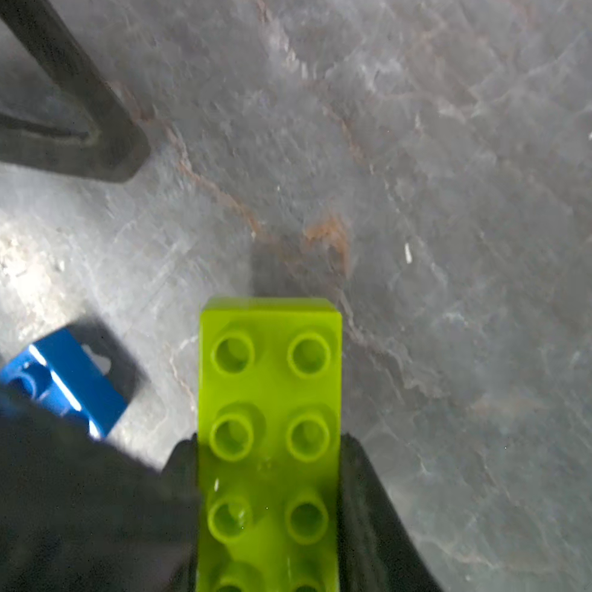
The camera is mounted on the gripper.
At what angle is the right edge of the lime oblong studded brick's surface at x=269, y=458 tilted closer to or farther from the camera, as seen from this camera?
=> 1 degree farther
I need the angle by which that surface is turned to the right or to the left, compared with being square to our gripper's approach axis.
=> 1 degree right
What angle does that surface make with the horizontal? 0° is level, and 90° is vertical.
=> 3 degrees
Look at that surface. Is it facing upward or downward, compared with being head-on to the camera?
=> down
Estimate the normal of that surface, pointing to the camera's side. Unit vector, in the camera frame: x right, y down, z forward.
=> (0.07, 0.10, -0.99)
